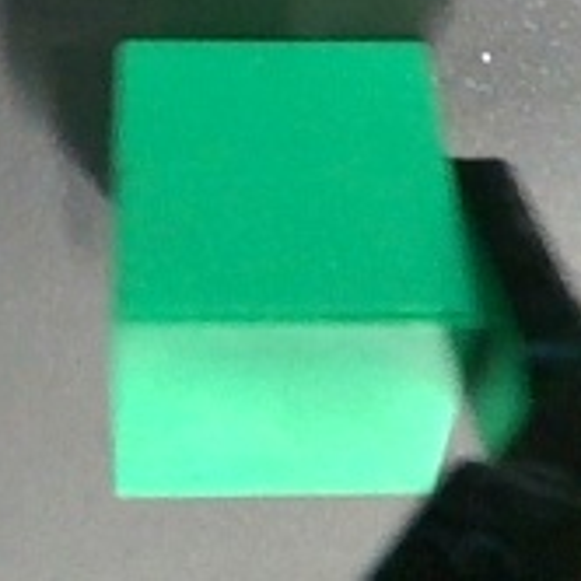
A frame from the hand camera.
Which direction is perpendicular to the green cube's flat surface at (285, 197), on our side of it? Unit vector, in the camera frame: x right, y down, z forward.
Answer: [0.09, -0.49, -0.87]
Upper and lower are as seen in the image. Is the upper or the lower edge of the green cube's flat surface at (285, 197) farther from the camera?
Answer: upper
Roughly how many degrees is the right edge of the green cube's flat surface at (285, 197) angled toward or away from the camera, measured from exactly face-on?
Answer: away by 6 deg
